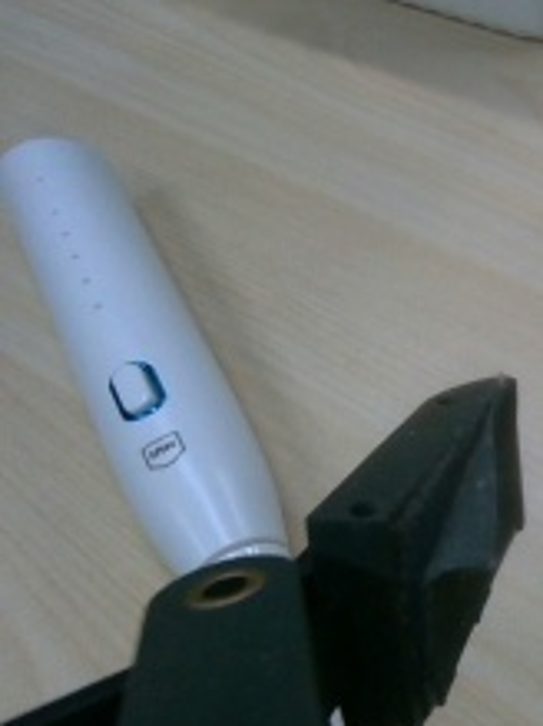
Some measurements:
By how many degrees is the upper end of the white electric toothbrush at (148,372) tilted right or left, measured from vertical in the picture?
Left by 24 deg
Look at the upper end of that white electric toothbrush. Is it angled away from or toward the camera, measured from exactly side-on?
Away
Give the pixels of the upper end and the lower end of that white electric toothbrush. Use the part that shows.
(44,139) and (238,576)
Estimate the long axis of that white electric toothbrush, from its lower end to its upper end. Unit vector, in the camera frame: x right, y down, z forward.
(-0.32, -0.69, 0.65)
